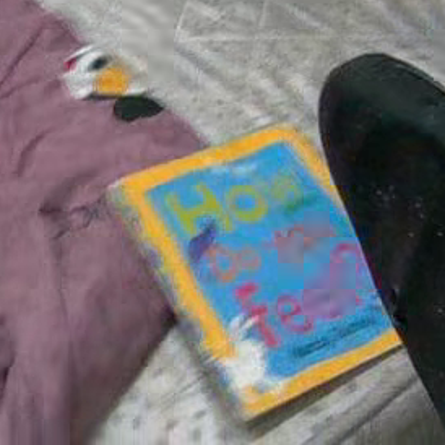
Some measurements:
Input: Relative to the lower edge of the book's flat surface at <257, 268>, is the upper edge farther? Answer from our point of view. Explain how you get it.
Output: Normal (right, down, forward): (0.14, -0.57, -0.81)
Result: yes
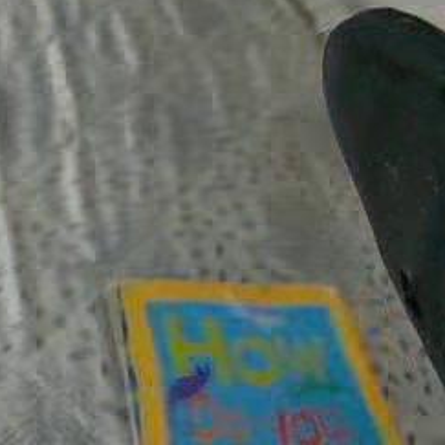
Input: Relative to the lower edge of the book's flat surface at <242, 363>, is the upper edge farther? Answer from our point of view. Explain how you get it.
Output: Normal (right, down, forward): (0.32, -0.60, -0.73)
Result: yes
